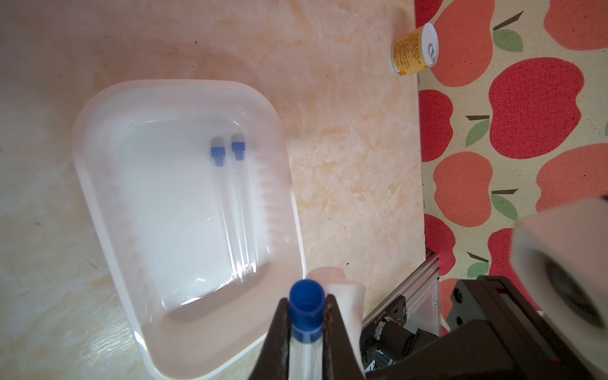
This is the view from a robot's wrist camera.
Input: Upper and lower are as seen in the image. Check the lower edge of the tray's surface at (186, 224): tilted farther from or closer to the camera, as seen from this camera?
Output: farther from the camera
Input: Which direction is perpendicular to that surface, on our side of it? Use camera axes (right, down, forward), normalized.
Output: x=0.59, y=0.08, z=-0.80
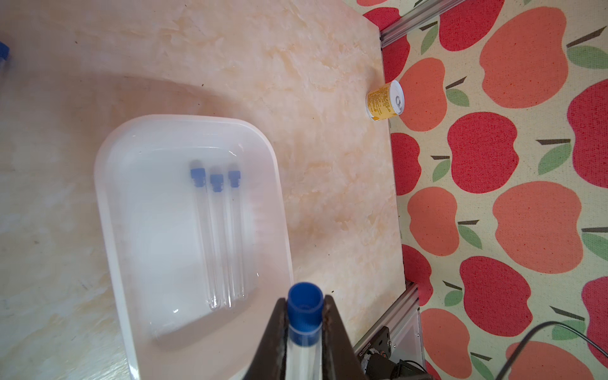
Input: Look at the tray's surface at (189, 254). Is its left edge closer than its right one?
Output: yes
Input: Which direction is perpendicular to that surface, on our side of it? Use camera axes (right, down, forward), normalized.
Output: x=0.66, y=-0.04, z=-0.75
